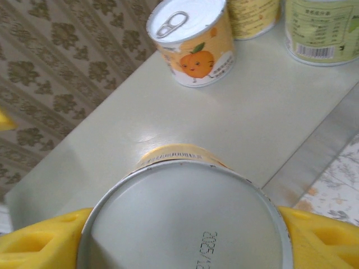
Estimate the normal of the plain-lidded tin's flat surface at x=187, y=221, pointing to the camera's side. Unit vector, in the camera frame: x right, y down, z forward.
[0.02, -0.09, -1.00]
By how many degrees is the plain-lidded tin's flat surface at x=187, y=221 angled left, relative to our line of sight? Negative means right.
-3
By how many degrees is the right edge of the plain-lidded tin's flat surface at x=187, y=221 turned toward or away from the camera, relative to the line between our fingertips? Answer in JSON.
{"direction": "away", "degrees": 2}
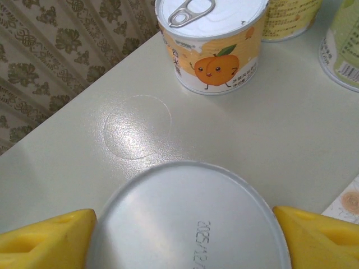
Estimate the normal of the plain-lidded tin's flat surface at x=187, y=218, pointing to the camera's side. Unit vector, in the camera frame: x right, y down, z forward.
[-0.10, -0.57, -0.82]
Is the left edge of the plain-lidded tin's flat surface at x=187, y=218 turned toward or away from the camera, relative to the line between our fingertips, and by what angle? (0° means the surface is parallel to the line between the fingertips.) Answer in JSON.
{"direction": "away", "degrees": 5}
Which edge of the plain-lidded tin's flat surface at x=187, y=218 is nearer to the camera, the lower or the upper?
lower
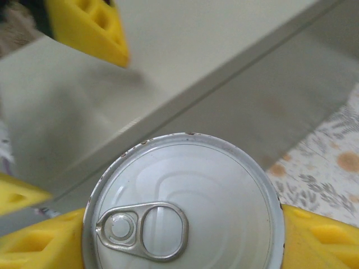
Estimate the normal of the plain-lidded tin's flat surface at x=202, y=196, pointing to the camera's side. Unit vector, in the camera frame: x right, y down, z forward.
[-0.05, -0.18, -0.98]
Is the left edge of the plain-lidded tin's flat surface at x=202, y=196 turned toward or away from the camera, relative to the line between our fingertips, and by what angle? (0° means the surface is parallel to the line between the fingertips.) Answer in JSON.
{"direction": "away", "degrees": 2}
